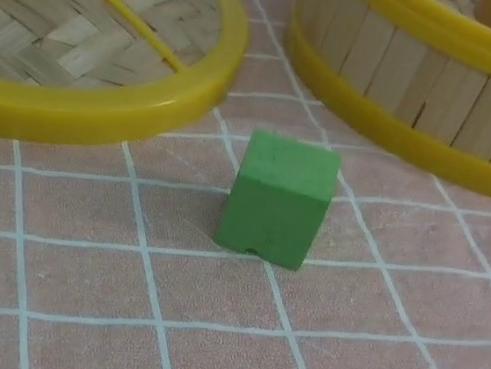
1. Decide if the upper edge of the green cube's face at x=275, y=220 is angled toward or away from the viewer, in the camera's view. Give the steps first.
Normal (right, down, forward): [-0.15, 0.50, -0.85]
Result: Toward.
